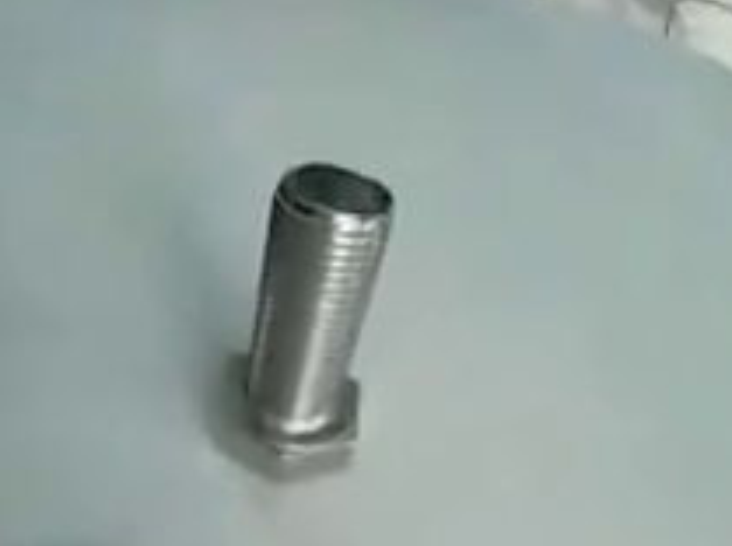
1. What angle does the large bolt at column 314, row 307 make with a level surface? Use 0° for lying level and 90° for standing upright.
87°
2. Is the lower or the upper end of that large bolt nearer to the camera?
The upper end
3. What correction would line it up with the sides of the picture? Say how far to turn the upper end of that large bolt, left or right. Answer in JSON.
{"turn": "left", "degrees": 12}
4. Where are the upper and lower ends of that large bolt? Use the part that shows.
column 343, row 166 and column 282, row 449
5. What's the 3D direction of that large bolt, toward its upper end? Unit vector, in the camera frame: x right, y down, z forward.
(0.23, -0.80, -0.56)
